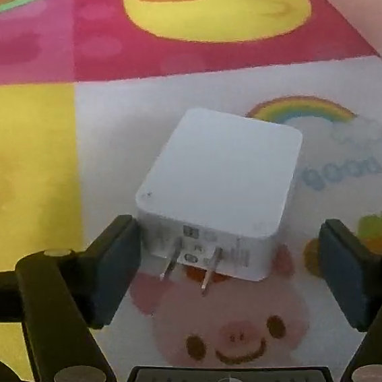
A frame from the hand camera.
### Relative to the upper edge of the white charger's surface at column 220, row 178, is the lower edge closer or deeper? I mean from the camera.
Closer.

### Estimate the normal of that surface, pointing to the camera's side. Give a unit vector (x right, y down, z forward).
(-0.02, -0.69, -0.73)

